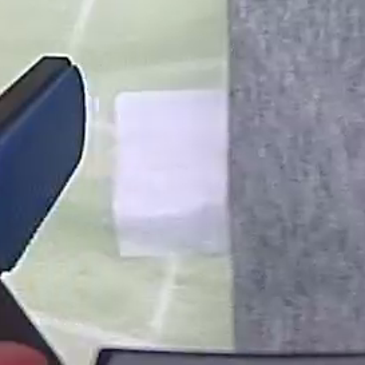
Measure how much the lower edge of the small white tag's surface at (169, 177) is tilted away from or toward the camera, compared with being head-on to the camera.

Toward the camera by 15°

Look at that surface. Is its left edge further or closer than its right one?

Further

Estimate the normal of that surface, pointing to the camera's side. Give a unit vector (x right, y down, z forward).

x=-0.25, y=-0.24, z=-0.94

